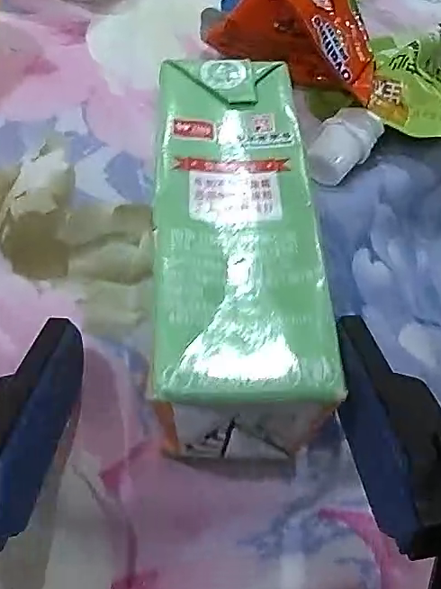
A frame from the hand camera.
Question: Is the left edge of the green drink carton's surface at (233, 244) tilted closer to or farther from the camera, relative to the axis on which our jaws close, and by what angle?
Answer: farther by 1°

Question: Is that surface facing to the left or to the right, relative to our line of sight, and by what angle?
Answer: right by 4°

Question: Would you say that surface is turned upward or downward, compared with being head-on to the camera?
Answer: up

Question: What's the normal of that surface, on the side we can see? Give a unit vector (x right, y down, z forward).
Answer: (0.04, -0.45, -0.89)

